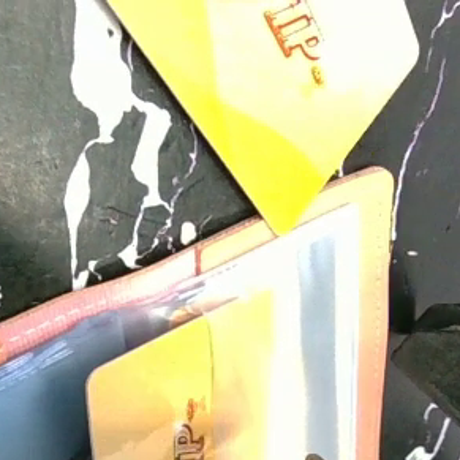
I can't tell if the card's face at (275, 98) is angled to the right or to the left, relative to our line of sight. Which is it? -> To the right
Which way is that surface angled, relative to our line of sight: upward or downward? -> Downward
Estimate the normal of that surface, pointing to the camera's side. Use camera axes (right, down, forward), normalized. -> (0.62, 0.26, -0.74)
